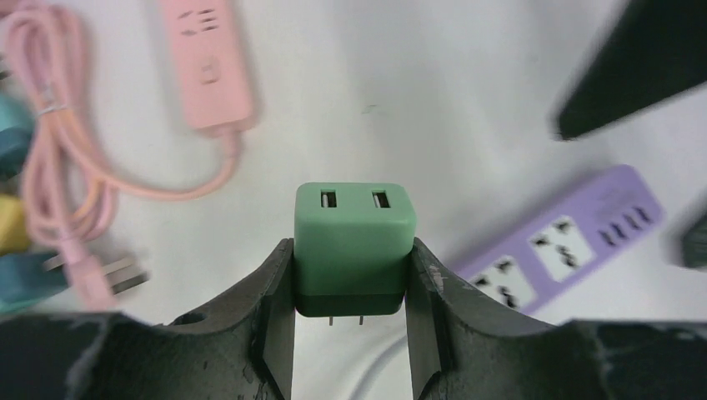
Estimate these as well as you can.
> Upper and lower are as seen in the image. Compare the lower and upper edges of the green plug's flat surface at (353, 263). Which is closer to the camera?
Upper.
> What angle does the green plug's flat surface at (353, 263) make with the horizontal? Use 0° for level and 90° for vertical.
35 deg.
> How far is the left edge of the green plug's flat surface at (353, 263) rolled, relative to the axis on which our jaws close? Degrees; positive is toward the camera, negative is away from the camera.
5
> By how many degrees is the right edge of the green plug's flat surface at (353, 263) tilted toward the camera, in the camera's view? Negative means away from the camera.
-5
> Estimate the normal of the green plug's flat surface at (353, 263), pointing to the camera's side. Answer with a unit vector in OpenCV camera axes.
x=0.08, y=0.46, z=-0.89
